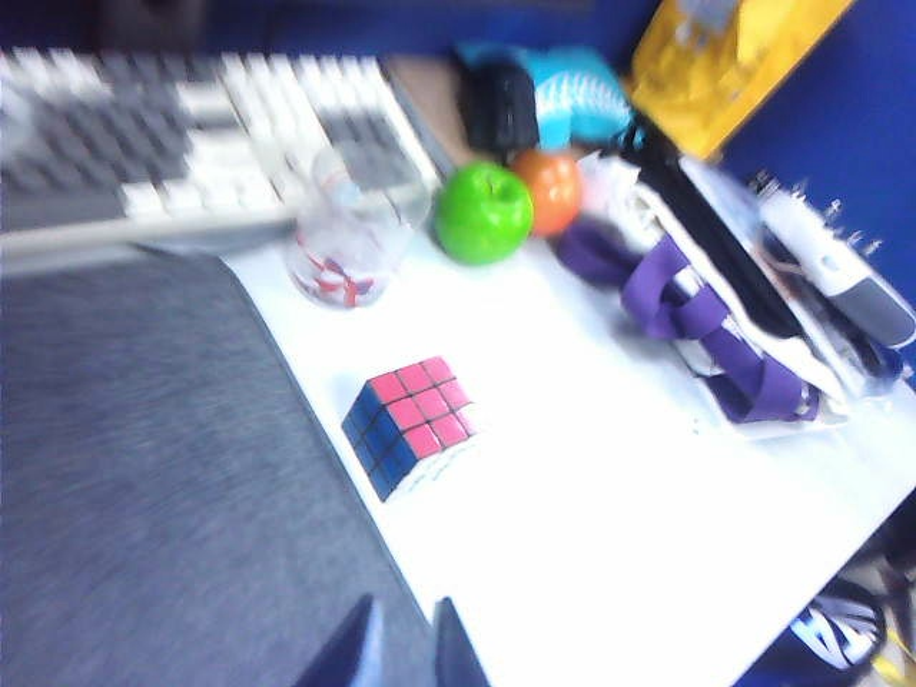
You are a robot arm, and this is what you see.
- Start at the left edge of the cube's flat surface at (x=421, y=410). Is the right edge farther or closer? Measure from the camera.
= Farther
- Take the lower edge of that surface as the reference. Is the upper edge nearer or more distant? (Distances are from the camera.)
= More distant
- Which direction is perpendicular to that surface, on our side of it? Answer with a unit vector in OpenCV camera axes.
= [0.40, -0.59, -0.70]
